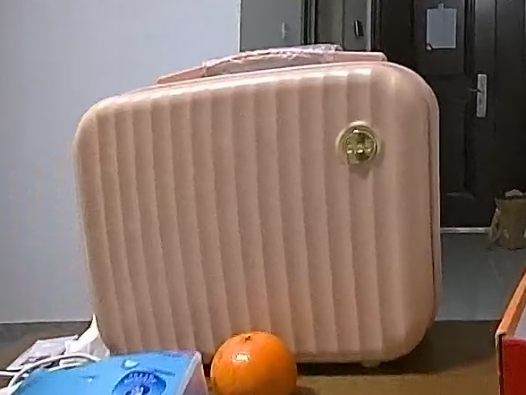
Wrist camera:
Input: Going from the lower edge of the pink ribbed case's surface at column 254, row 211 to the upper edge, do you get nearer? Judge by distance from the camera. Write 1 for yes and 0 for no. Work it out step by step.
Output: Normal (right, down, forward): [-0.33, 0.14, -0.93]
Result: 1
